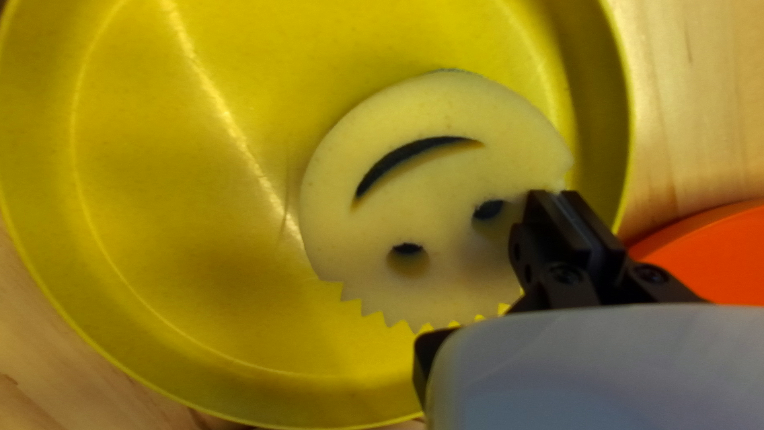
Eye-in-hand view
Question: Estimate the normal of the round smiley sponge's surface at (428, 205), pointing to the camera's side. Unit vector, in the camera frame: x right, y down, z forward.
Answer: x=0.00, y=0.43, z=-0.90

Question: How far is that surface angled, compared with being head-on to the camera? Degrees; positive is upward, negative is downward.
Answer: -24

